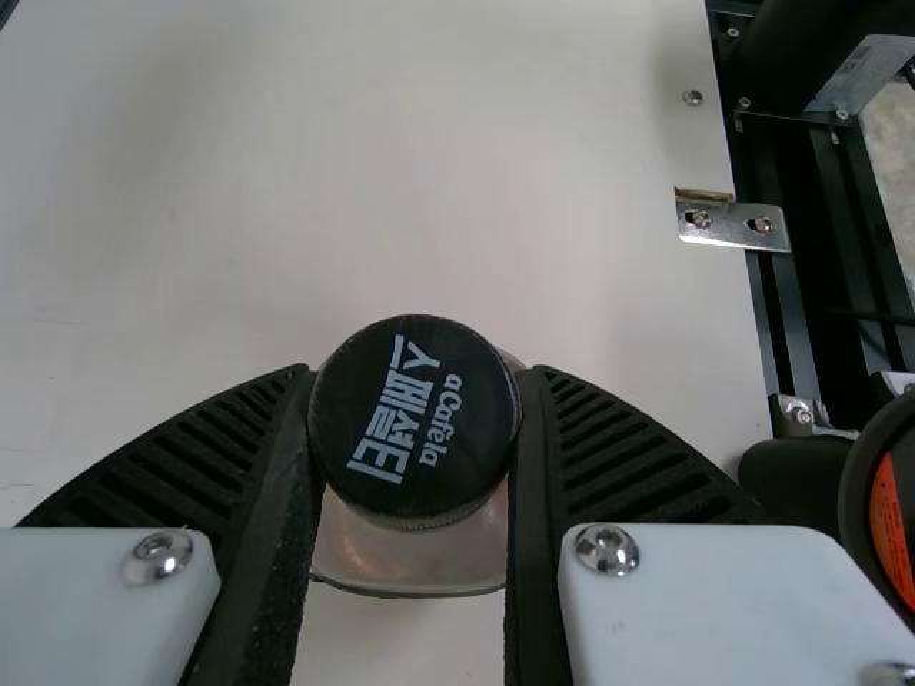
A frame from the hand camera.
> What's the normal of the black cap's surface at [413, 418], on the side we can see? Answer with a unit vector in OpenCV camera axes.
(0.01, -0.43, -0.90)
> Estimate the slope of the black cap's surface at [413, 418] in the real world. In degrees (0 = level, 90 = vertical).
7°.
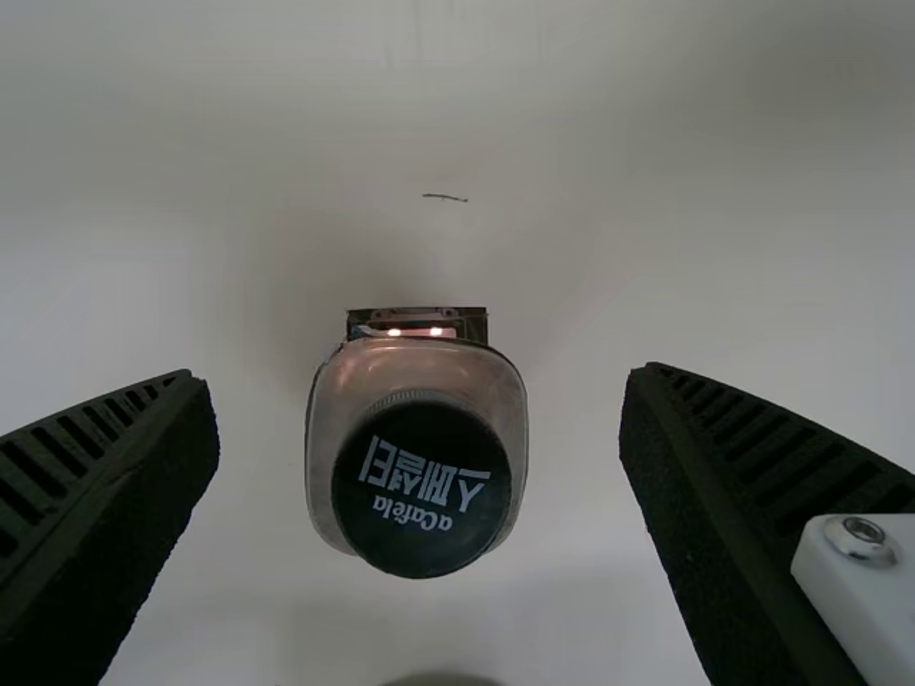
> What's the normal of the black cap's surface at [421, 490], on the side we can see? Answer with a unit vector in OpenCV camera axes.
(0.08, 0.07, -0.99)
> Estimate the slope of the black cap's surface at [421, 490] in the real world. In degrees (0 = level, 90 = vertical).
3°.
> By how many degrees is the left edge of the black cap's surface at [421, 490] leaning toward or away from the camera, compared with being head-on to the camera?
Toward by 1°.
